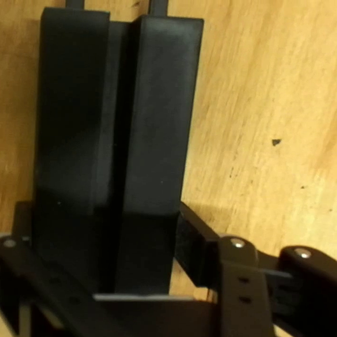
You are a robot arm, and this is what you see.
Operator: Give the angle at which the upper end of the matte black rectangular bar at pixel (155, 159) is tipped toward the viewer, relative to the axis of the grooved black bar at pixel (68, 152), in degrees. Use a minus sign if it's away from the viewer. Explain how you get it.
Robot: Ends: upper (168, 14); lower (143, 296)
Axis, lower to upper (right, down, forward): (0.09, -0.98, -0.19)
Other ends: upper (74, 7); lower (62, 289)
Other axis, lower to upper: (0.09, -0.98, -0.18)
Result: 1
